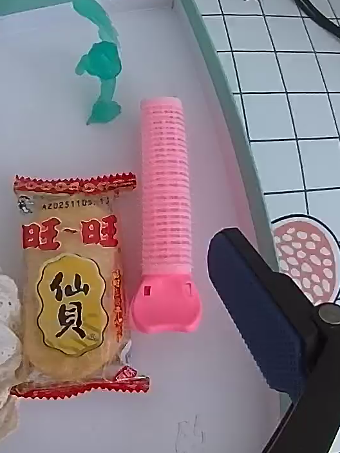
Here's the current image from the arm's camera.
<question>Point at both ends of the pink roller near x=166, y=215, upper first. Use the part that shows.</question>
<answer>x=159, y=97 and x=167, y=332</answer>
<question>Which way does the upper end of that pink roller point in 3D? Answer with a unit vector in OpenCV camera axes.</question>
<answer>[-0.05, -0.97, 0.25]</answer>
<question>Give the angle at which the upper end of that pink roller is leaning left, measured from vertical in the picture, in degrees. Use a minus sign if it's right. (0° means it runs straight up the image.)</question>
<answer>2</answer>
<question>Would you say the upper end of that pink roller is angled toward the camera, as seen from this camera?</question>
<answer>No.</answer>
